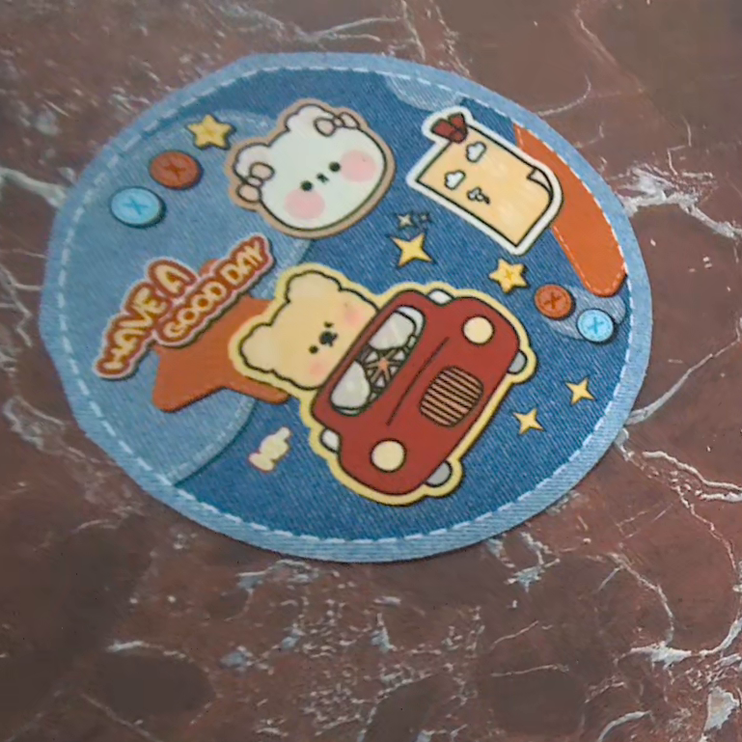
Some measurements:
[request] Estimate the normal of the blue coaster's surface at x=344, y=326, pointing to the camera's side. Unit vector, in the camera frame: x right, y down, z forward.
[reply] x=-0.22, y=-0.50, z=-0.84
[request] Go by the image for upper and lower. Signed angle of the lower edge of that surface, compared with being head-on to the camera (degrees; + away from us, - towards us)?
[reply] -34
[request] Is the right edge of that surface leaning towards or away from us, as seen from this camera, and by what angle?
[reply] 16° towards us
